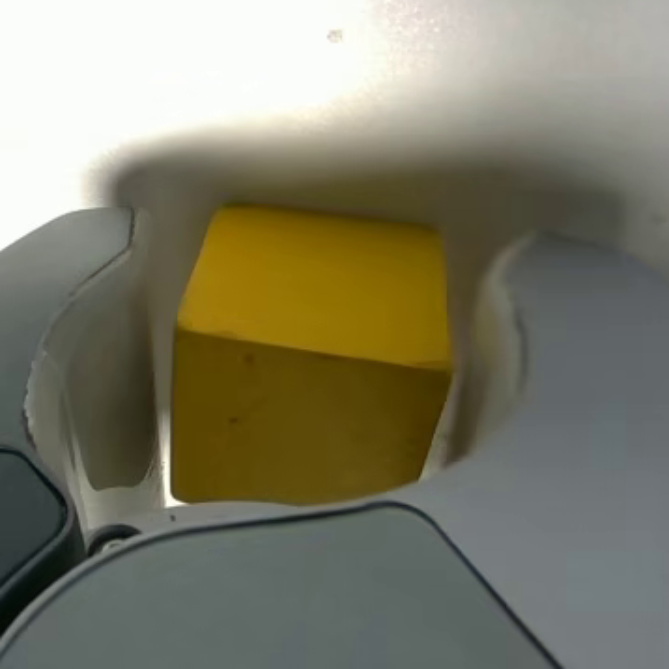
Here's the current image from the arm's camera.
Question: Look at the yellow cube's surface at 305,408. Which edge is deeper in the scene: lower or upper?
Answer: lower

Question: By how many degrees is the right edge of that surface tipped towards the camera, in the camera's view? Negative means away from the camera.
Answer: 6

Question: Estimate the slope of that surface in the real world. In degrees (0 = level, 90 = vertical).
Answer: 5°

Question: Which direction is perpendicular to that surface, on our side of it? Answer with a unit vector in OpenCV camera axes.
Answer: [-0.04, 0.56, -0.83]

